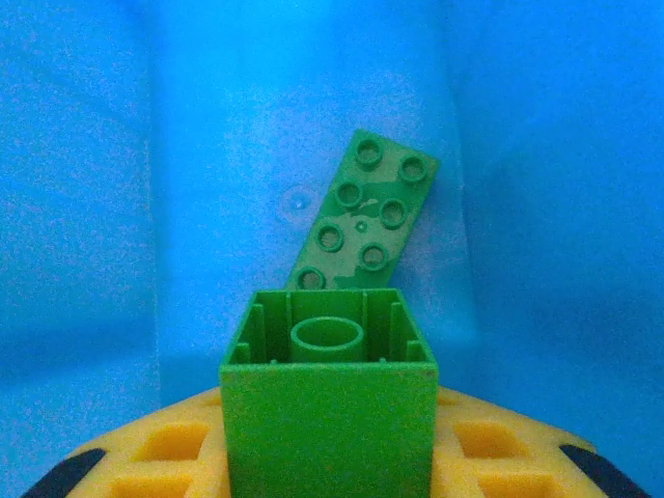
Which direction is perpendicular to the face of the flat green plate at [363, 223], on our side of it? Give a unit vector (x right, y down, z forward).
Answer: x=-0.11, y=-0.09, z=-0.99
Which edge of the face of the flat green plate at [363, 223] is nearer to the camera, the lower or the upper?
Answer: lower
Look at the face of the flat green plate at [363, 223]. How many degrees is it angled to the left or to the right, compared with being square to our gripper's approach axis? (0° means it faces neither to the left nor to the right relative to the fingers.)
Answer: left by 8 degrees
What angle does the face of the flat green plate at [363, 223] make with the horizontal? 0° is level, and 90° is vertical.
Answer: 1 degree
